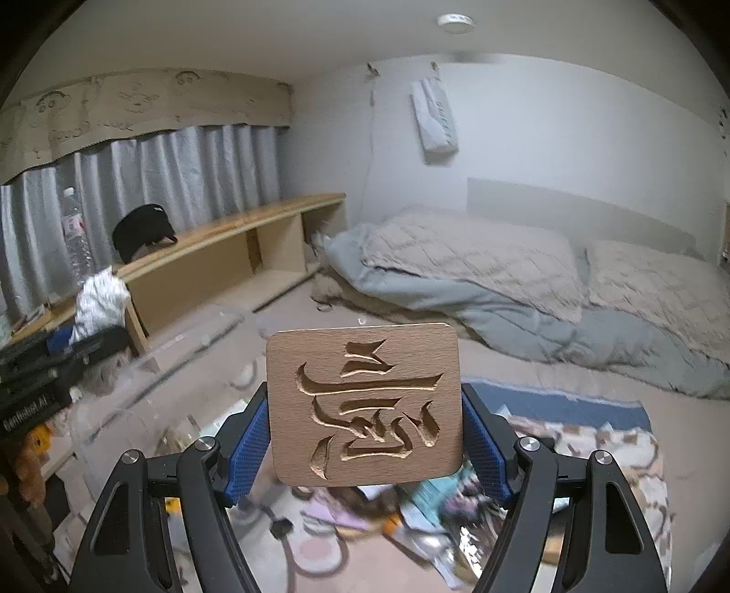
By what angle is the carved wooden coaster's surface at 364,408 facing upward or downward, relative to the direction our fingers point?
27 degrees up
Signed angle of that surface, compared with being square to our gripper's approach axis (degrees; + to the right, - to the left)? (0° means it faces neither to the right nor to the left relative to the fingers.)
2
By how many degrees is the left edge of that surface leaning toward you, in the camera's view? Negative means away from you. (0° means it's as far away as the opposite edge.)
1
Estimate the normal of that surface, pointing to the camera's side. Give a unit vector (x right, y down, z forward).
[0.03, -0.26, -0.96]
